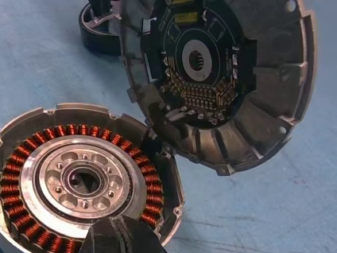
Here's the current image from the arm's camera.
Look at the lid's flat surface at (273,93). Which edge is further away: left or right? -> Left
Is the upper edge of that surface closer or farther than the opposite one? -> Closer
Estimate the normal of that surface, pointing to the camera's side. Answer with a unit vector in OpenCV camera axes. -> [-0.83, 0.31, -0.47]
